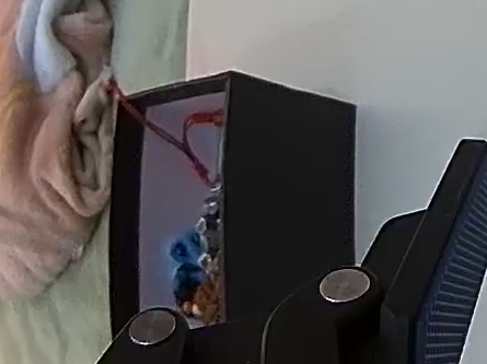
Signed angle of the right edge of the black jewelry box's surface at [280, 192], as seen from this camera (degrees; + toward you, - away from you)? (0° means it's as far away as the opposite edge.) -36
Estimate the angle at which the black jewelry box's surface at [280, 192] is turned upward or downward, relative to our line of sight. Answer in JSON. {"direction": "none", "degrees": 0}
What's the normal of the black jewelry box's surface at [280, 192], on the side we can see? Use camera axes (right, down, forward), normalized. (0.54, 0.00, -0.84)
